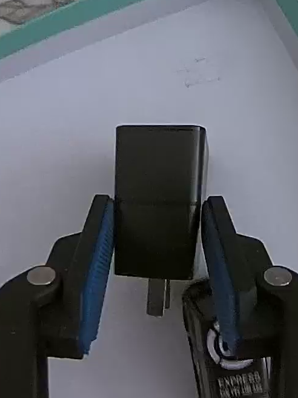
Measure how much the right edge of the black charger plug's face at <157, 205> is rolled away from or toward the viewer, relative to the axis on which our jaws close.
9° toward.
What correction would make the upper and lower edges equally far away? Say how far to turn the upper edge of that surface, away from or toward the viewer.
Turn it 4° away from the viewer.
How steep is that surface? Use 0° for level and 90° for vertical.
10°.
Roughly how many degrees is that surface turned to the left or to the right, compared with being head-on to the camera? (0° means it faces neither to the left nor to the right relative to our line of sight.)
8° left.
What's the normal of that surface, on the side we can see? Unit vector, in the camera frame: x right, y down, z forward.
x=-0.16, y=0.05, z=-0.99
